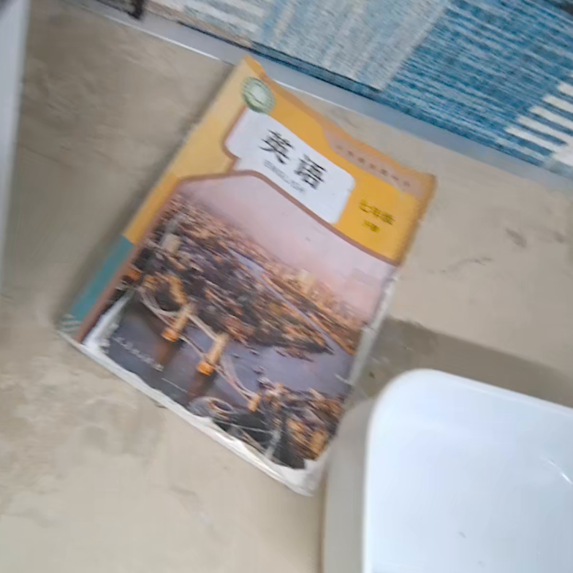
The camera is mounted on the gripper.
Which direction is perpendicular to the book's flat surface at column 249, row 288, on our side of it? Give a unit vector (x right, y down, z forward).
x=0.45, y=-0.36, z=-0.81
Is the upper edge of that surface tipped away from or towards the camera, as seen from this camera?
Away.
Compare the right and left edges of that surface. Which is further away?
Right.
